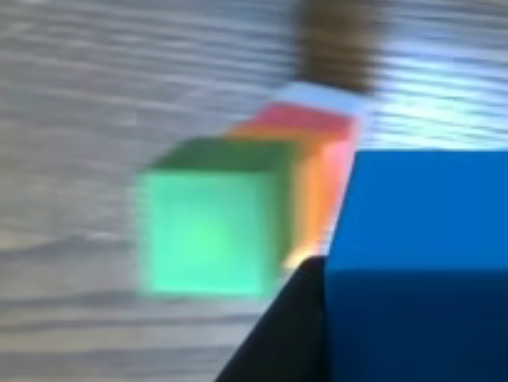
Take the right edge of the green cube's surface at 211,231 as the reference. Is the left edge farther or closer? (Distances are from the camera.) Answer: farther
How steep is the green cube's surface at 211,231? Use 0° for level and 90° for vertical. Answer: 2°
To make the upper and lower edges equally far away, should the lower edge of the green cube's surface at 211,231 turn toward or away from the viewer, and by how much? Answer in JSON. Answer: {"turn": "toward", "degrees": 21}
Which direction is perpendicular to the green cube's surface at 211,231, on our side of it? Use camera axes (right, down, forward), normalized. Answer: x=-0.25, y=0.30, z=-0.92
